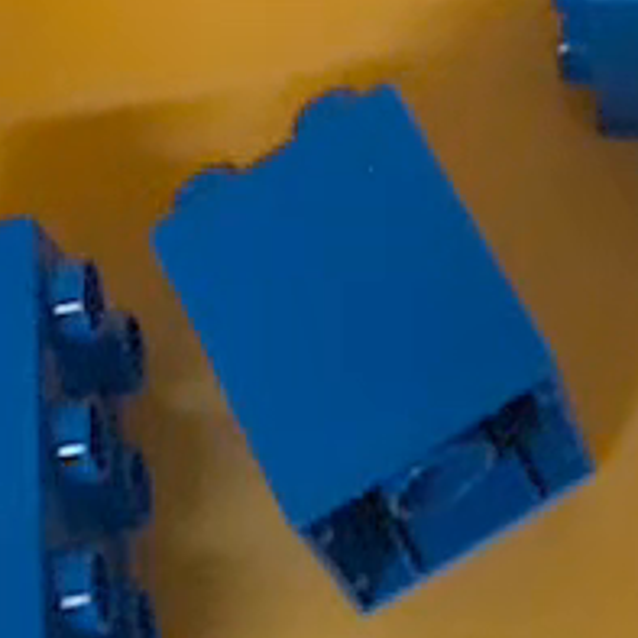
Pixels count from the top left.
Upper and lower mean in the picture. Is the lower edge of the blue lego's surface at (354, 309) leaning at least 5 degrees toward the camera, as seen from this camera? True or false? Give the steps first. Normal (right, down, forward): [-0.24, -0.36, -0.90]
Result: True.
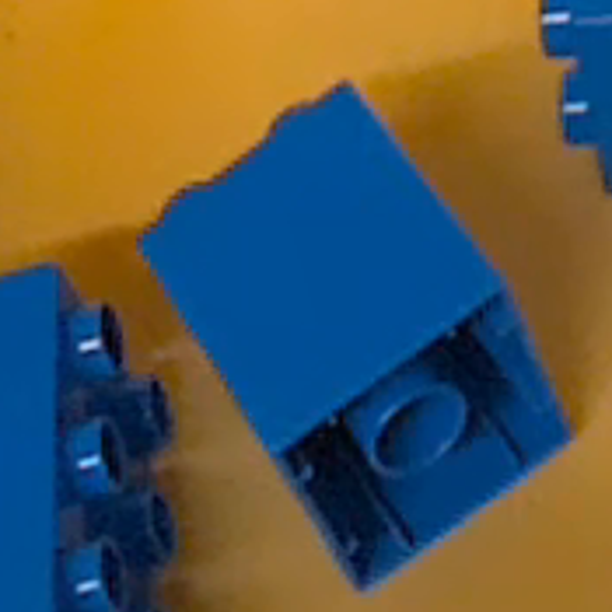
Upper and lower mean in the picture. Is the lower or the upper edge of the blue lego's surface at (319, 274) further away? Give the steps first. Normal (right, down, forward): [-0.34, -0.55, -0.76]
Result: Upper.
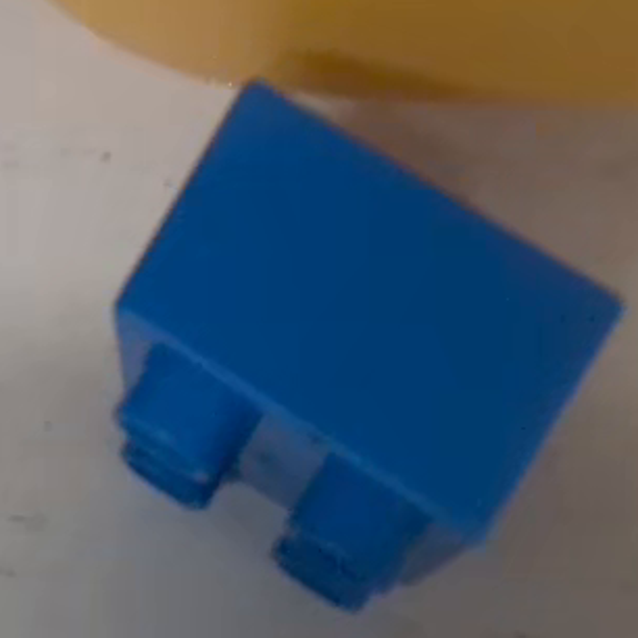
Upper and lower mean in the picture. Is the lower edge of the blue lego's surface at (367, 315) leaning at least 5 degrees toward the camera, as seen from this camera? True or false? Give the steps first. Normal (right, down, forward): [0.10, -0.26, -0.96]
Result: True.
